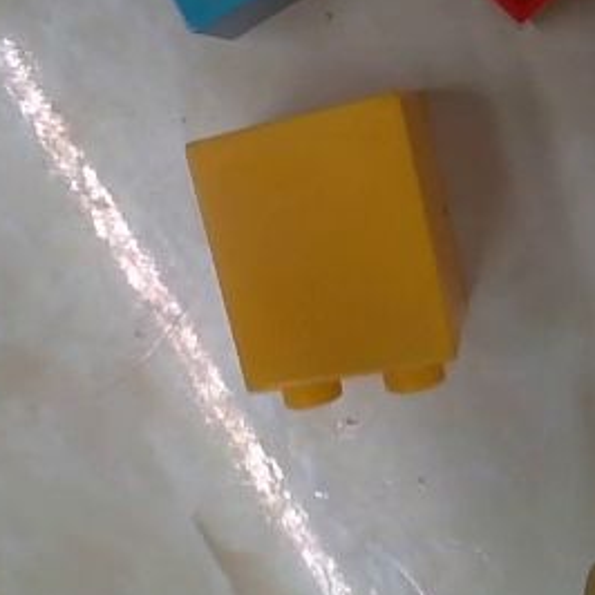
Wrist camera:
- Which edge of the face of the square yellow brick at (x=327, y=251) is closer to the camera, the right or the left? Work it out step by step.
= Normal (right, down, forward): x=-0.24, y=0.22, z=-0.95
Result: right
